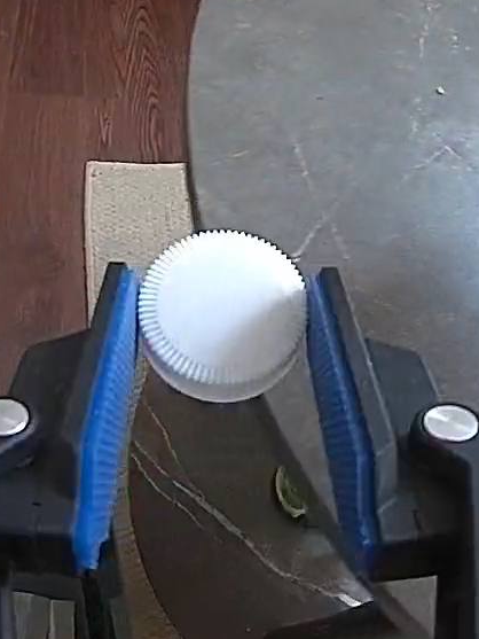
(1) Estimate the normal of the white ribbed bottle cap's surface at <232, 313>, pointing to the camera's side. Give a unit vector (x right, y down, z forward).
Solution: [0.13, -0.35, -0.93]
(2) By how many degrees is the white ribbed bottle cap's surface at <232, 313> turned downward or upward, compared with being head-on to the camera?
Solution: upward by 21°
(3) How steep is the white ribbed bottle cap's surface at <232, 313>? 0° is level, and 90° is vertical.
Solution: 7°
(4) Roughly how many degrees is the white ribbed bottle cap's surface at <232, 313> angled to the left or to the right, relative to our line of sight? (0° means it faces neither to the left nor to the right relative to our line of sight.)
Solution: to the right by 7°
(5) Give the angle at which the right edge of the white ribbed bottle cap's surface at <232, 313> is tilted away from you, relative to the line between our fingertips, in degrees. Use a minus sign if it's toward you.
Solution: 5
